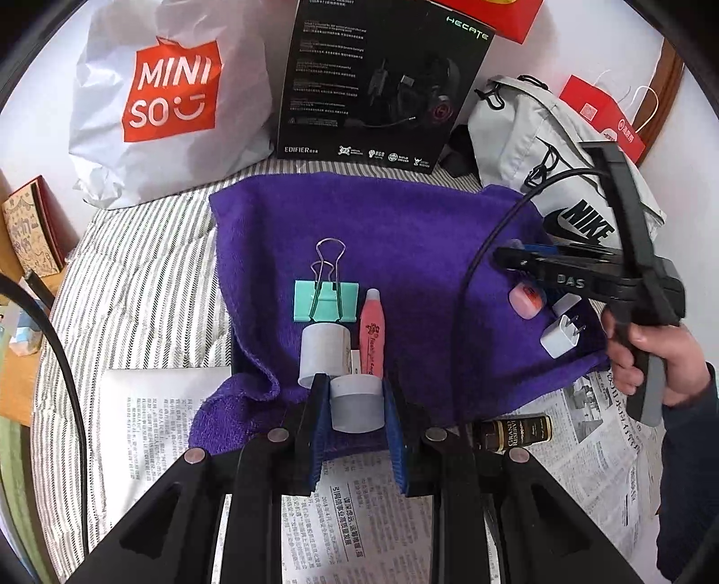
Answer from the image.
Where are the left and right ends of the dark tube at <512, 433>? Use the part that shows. <472, 437> and <551, 427>
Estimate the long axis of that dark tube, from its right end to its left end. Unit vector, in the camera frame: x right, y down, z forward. [-0.97, -0.16, -0.17]
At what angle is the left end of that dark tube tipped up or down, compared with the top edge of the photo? 8 degrees down
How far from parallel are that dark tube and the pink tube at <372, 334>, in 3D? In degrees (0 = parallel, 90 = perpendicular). 89 degrees
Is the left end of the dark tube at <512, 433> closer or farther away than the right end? closer
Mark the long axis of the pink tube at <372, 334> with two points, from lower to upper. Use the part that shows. <372, 379> and <371, 289>
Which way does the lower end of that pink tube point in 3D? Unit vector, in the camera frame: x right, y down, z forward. [-0.01, 0.80, -0.61]
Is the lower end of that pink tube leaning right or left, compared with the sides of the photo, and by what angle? 1 degree right
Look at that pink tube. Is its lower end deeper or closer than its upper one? closer
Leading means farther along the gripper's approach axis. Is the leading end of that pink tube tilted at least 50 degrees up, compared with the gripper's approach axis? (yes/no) no
